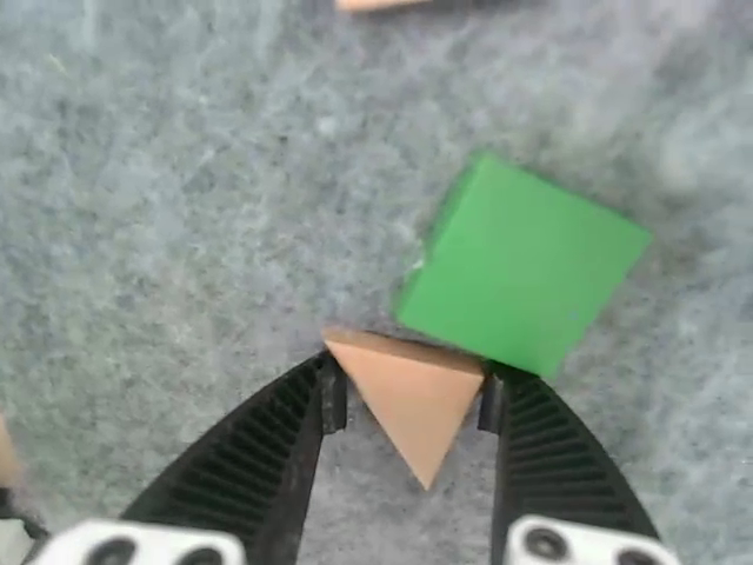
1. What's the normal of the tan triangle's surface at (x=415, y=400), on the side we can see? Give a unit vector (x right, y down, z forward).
(-0.01, 0.44, -0.90)
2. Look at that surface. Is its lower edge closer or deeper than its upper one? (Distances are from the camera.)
deeper
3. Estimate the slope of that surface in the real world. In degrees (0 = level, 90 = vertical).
1 degree
